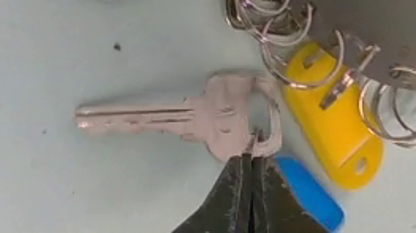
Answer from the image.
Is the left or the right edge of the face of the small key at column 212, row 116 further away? The right edge
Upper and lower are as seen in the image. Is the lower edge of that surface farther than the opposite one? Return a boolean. True
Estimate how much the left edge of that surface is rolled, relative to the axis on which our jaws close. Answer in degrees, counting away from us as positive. -13
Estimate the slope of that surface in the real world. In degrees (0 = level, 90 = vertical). 11 deg
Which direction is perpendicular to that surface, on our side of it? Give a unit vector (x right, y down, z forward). x=0.14, y=0.20, z=-0.97
